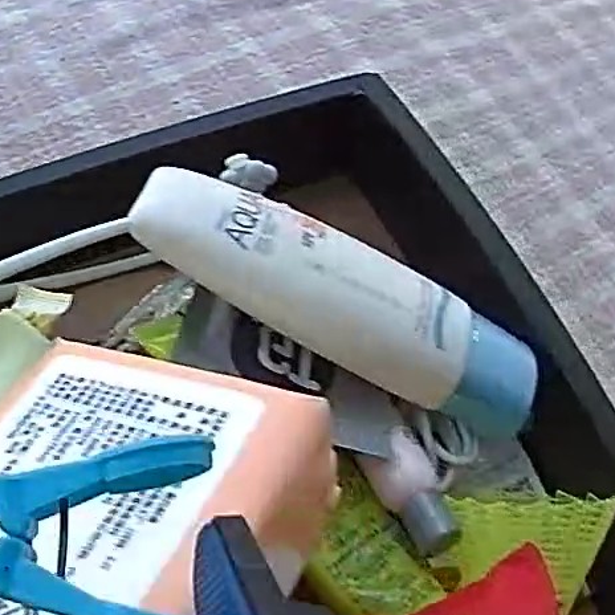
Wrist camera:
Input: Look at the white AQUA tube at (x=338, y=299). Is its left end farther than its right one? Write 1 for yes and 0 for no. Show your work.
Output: Ends: left (x=138, y=195); right (x=531, y=410)
Axis, right to left (right, down, forward): [-0.88, -0.46, -0.13]
Result: 0
